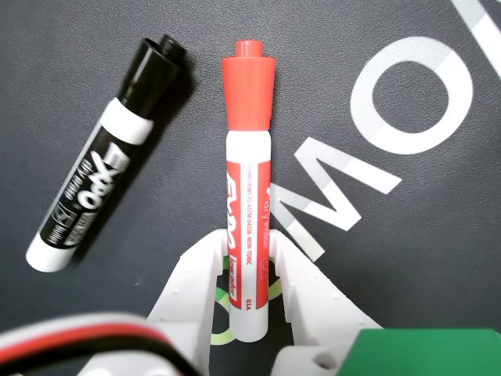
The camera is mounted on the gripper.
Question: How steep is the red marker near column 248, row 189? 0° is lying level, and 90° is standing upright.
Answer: 0°

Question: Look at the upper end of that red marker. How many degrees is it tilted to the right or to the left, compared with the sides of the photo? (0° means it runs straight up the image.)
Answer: To the left by 1°

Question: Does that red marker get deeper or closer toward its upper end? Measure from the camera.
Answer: Closer

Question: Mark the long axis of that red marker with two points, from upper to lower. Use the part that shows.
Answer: column 246, row 40 and column 250, row 341

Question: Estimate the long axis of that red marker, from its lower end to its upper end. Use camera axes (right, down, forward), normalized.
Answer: (-0.01, -0.96, -0.29)

